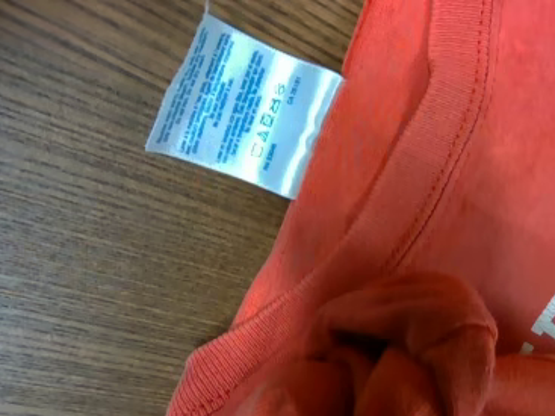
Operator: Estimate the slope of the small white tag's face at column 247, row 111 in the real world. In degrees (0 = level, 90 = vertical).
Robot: 1 degree
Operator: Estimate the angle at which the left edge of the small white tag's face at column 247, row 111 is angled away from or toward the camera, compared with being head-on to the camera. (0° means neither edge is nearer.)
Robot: 5 degrees toward
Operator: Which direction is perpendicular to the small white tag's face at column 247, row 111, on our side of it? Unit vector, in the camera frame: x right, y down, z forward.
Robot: (0.14, 0.21, -0.97)
